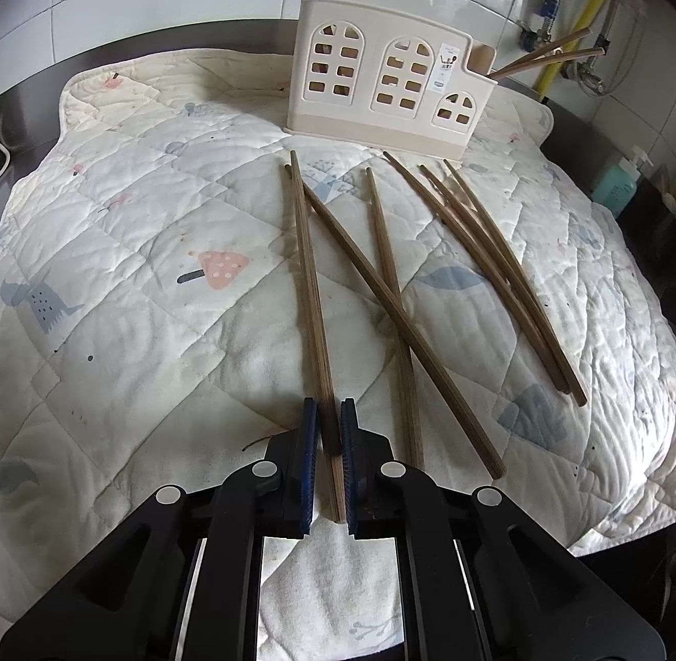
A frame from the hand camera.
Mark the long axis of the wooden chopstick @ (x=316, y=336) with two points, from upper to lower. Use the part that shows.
(x=293, y=150) and (x=343, y=521)
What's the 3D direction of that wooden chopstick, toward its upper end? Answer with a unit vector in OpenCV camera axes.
(-0.15, -0.87, 0.46)
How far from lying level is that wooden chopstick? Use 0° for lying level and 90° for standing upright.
1°
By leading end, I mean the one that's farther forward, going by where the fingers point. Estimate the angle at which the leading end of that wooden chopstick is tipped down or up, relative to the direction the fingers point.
Up by 46°
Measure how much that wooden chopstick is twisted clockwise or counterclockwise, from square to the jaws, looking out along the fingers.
Counterclockwise by 11°
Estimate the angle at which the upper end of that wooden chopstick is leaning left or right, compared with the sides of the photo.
Left by 8°
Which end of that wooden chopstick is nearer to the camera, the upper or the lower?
Lower
